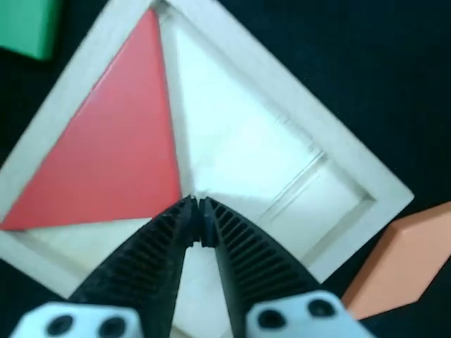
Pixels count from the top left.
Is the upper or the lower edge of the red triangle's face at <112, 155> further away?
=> the lower edge
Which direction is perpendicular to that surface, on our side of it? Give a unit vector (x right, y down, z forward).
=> (0.02, 0.28, -0.96)
